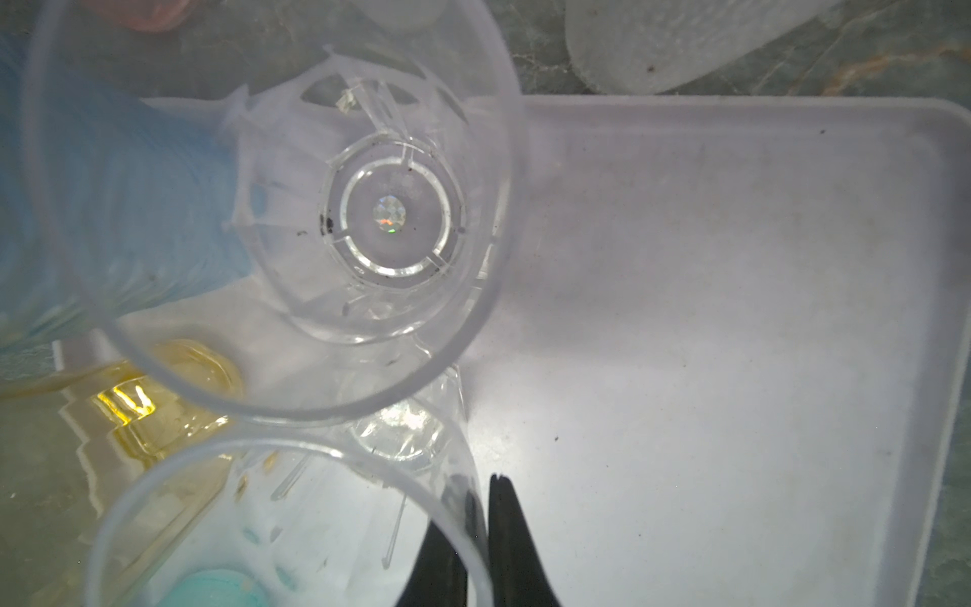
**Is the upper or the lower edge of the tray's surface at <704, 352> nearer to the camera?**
upper

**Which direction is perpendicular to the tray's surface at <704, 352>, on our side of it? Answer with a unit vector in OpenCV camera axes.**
[0.03, 0.15, -0.99]

